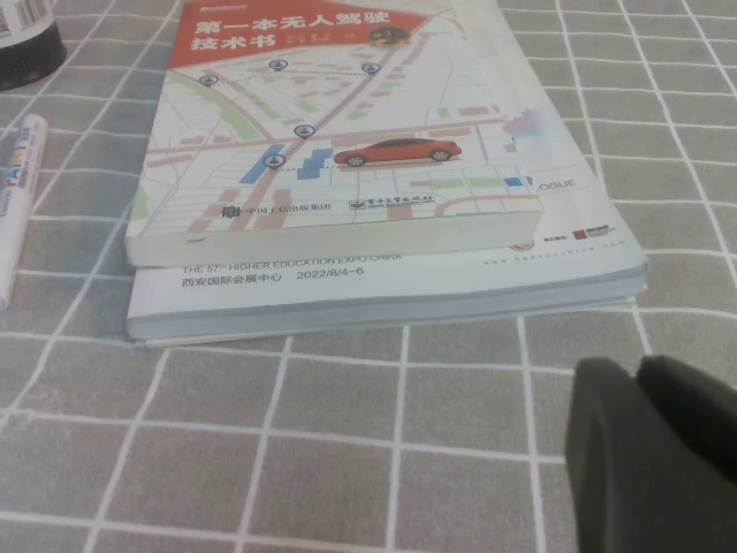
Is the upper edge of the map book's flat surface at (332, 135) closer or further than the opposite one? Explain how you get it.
Normal (right, down, forward): (-0.01, -0.73, -0.69)
Result: further
